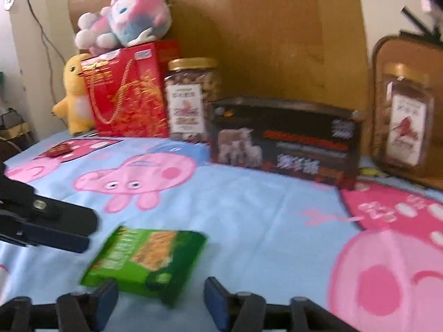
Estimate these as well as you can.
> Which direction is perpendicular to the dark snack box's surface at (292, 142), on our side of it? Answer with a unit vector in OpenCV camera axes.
[-0.43, 0.31, -0.85]
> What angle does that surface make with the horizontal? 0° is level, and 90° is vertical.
86°.
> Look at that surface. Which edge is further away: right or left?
Left.
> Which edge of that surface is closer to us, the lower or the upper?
Upper.
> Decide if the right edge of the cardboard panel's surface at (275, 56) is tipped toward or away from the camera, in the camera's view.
Toward.
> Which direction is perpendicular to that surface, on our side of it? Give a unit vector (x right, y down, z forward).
[-0.40, 0.38, -0.83]
